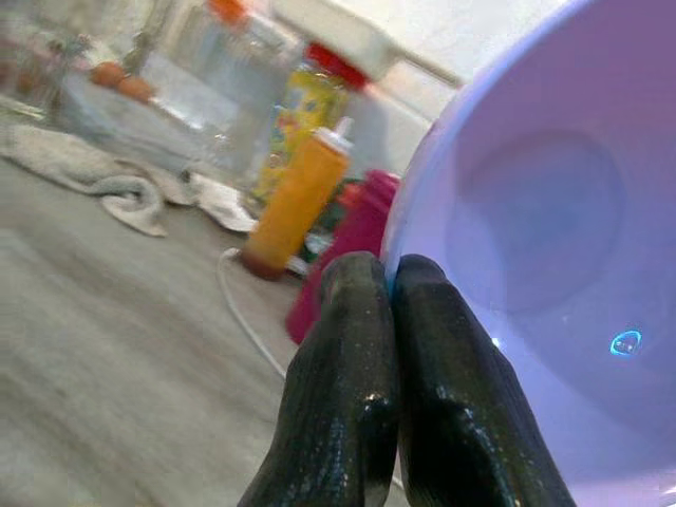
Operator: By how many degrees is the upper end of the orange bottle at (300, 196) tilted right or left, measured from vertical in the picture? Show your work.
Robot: Ends: upper (347, 116); lower (255, 274)
Result: Right by 30 degrees.
